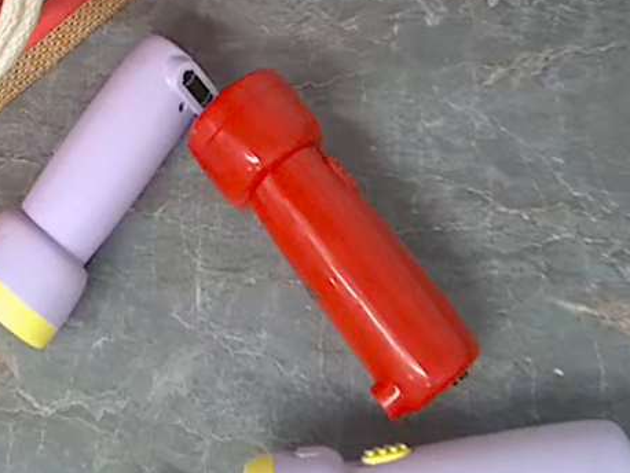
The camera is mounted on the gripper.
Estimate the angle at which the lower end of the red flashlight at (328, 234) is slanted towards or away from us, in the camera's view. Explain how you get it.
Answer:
Ends: lower (450, 387); upper (217, 95)
Axis, upper to lower (right, down, forward): x=0.64, y=0.75, z=-0.15
Result: towards us by 8°
